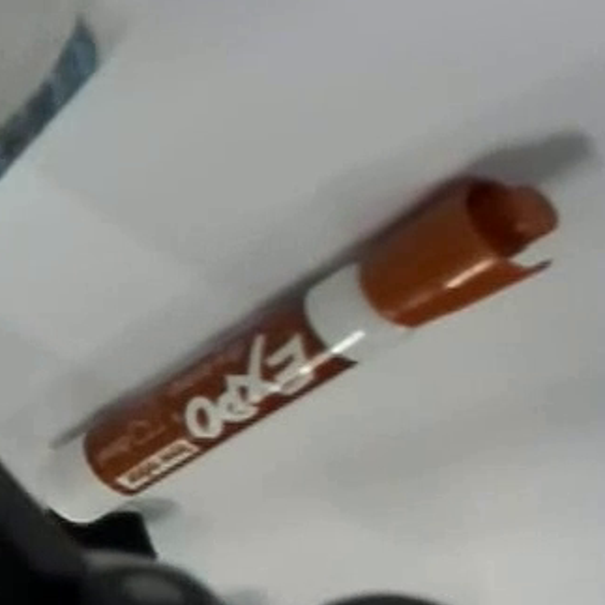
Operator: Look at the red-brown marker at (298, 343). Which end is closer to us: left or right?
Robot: Right
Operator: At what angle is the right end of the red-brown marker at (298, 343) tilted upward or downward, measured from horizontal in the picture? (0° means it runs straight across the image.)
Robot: 32 deg up
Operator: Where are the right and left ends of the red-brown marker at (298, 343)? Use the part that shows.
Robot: (541, 189) and (88, 476)
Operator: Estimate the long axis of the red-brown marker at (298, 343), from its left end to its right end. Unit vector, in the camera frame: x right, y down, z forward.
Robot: x=0.67, y=-0.51, z=-0.53
